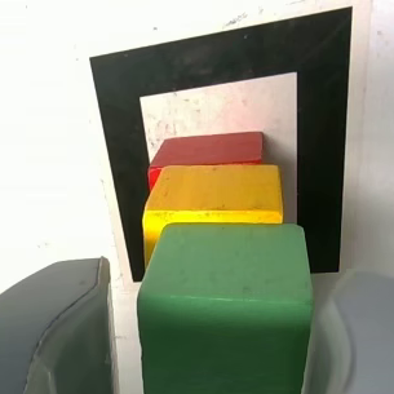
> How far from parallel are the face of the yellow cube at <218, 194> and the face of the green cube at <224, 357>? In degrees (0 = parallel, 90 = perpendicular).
84°
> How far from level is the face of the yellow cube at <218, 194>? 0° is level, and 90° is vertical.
88°
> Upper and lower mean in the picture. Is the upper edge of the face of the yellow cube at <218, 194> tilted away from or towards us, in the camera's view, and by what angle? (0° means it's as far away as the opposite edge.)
away from us by 66°
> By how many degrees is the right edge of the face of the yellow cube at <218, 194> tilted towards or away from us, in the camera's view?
towards us by 2°
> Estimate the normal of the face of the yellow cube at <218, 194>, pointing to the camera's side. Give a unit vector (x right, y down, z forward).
x=-0.04, y=-0.92, z=-0.40
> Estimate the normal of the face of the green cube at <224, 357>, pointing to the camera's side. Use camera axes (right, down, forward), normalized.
x=-0.12, y=0.30, z=-0.95
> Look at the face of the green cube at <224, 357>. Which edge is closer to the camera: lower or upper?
the upper edge
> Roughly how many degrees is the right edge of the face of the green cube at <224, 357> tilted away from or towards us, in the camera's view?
towards us by 6°
